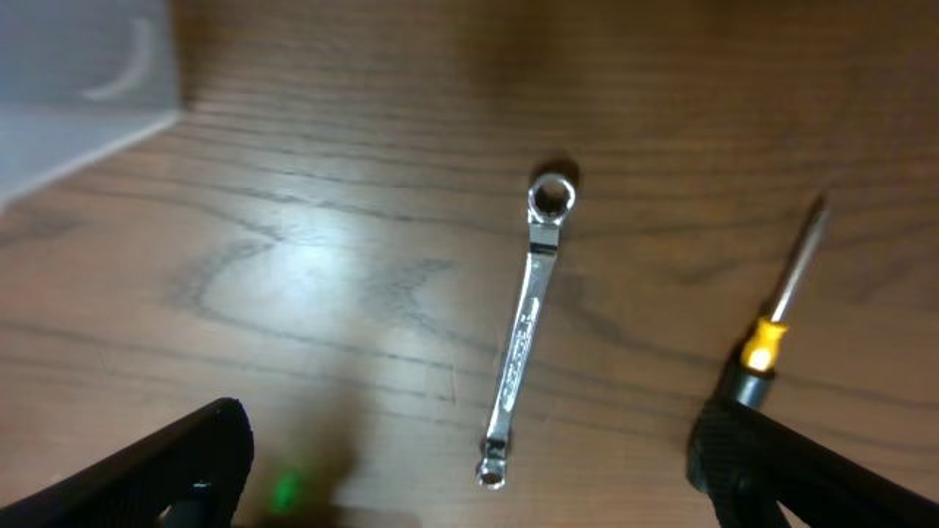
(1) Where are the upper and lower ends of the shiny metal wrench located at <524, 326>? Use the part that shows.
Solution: <560, 174> and <485, 487>
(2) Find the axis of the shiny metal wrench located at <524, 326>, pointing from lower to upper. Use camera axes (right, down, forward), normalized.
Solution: [0.13, -0.86, -0.50]
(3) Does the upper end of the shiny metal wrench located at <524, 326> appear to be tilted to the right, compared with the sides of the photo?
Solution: yes
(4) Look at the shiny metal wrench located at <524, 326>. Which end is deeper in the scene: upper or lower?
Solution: the lower end
